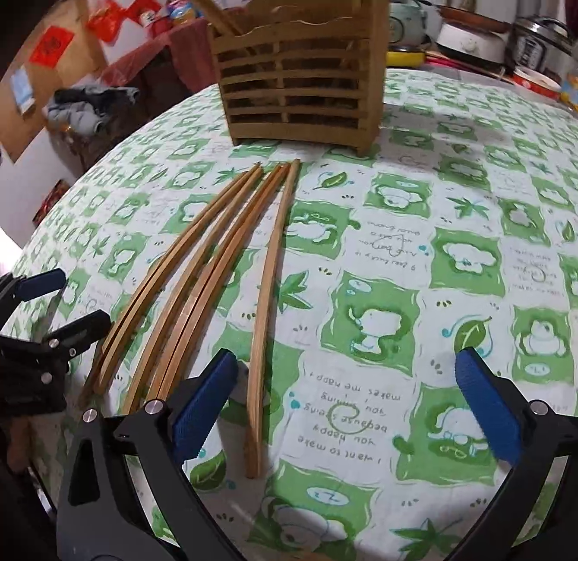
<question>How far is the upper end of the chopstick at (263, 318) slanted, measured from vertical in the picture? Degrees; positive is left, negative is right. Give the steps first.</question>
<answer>Ends: upper (294, 159); lower (251, 478)
Result: -8</answer>
